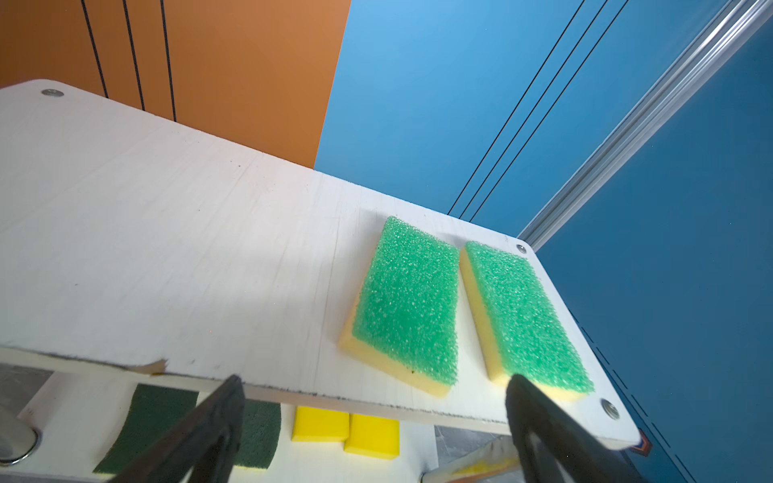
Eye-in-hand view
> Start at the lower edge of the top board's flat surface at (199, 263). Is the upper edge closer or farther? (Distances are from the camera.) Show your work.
Normal (right, down, forward): (0.37, -0.70, -0.61)
Result: Farther.
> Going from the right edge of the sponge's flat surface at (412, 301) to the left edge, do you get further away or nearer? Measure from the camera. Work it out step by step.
Normal (right, down, forward): (0.36, -0.68, -0.63)
Result: Nearer.
